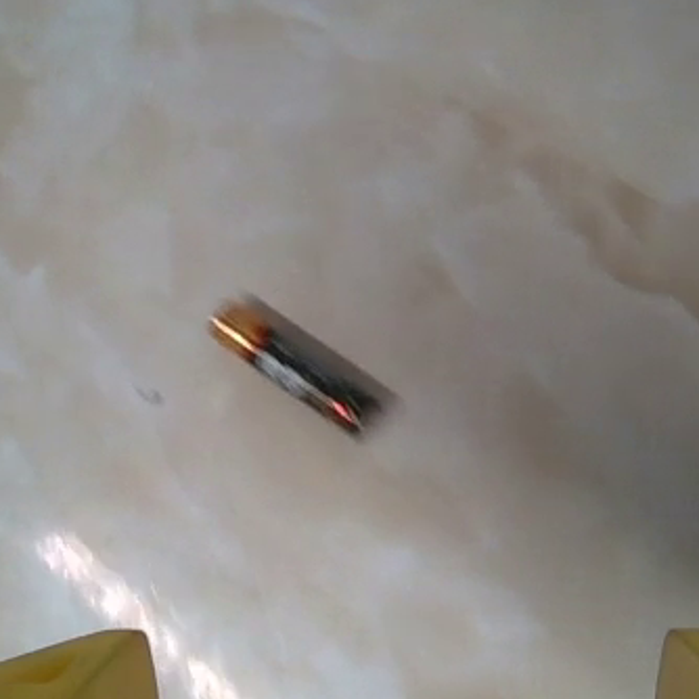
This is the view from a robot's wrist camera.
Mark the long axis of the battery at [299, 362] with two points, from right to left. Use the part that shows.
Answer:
[378, 419] and [219, 305]
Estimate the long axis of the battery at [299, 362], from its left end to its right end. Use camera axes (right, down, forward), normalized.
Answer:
[0.79, 0.56, -0.23]
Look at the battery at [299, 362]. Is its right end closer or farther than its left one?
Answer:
Closer.
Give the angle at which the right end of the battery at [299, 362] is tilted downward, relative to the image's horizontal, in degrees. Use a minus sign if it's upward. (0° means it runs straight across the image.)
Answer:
36
